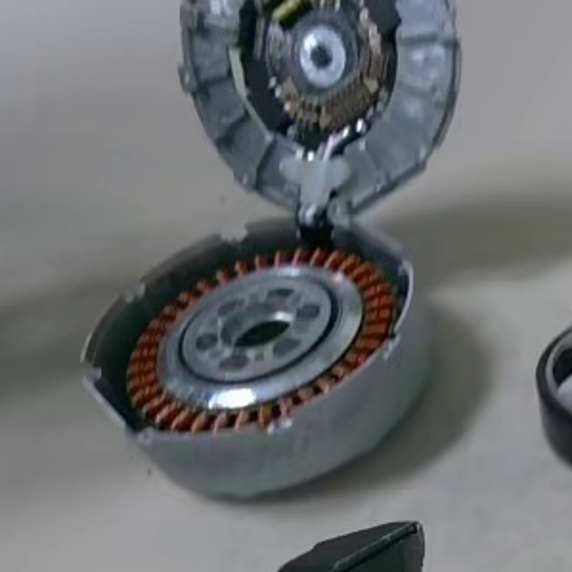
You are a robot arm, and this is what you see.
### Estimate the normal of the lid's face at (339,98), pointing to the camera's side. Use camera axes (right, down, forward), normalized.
[-0.49, -0.04, -0.87]

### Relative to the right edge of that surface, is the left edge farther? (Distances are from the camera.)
Yes

